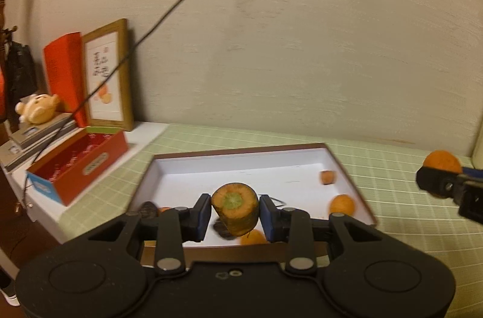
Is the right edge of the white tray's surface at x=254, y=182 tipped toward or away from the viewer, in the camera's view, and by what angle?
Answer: Toward the viewer by 2 degrees.
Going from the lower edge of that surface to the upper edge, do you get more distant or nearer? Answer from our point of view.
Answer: More distant.
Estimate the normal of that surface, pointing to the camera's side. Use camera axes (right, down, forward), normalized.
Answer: (-0.06, -0.83, -0.55)
